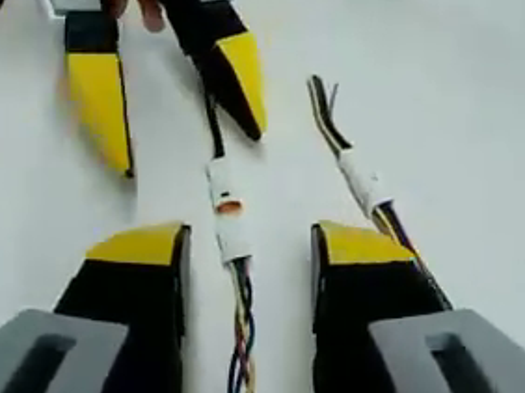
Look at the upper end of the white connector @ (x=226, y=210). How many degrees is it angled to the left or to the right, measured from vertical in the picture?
Left by 14°.
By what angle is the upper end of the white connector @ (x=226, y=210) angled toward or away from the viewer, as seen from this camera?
Away by 34°.
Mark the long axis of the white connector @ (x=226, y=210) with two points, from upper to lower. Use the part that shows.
(x=214, y=159) and (x=239, y=261)
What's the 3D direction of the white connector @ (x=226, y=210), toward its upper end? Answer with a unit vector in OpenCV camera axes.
[-0.26, -0.79, 0.56]
